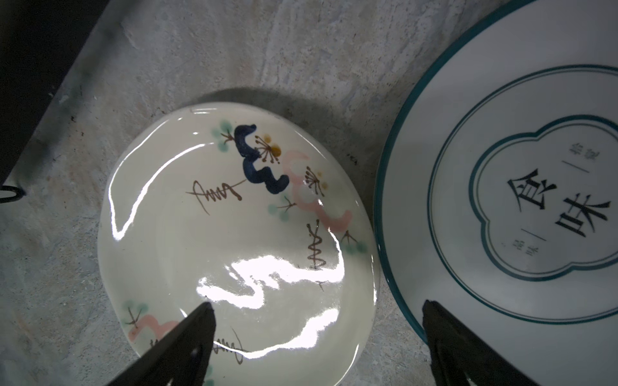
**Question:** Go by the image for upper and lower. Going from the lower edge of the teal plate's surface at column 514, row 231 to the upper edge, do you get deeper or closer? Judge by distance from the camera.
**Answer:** closer

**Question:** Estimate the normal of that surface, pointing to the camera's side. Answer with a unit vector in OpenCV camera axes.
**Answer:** [-0.22, 0.12, -0.97]

